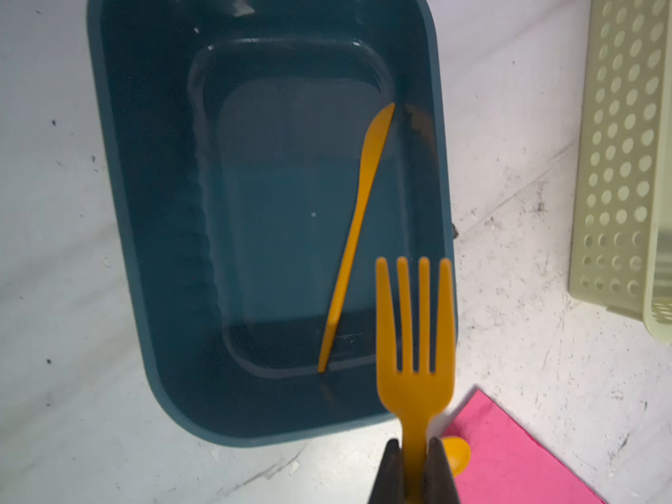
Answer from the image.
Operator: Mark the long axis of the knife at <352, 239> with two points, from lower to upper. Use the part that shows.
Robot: <321, 373> and <385, 100>
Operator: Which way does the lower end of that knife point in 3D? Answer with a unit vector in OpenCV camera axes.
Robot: (-0.25, 0.97, -0.01)
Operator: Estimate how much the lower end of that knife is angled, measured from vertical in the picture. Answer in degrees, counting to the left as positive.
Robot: 13
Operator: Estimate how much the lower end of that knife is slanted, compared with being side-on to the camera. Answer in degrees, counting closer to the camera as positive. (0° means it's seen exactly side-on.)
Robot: 4
